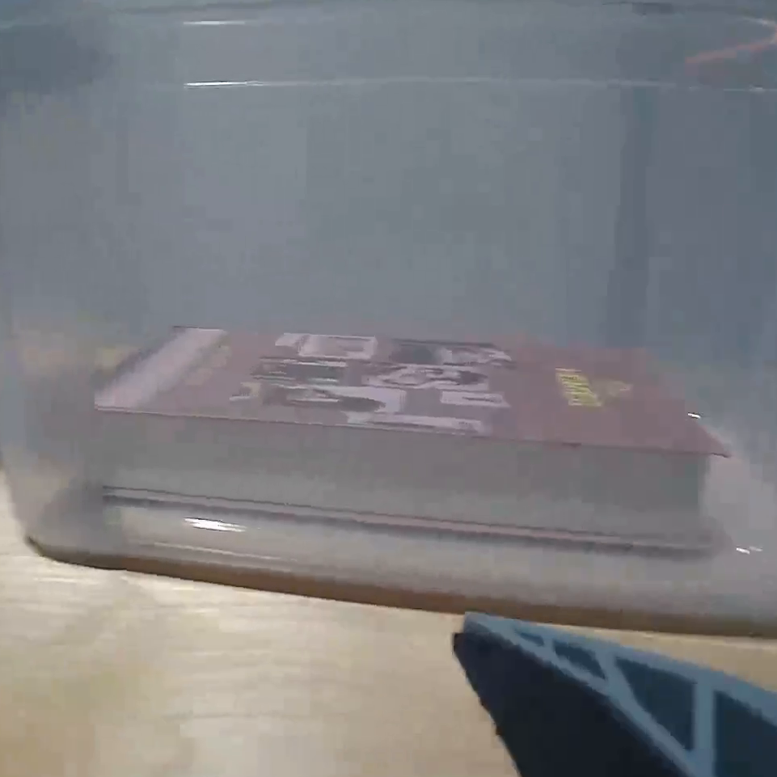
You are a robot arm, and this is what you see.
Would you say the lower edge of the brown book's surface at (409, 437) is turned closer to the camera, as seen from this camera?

No

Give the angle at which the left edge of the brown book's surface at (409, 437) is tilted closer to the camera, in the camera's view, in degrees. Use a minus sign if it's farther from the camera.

4

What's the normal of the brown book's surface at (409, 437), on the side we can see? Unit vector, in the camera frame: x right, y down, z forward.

x=0.04, y=0.36, z=-0.93

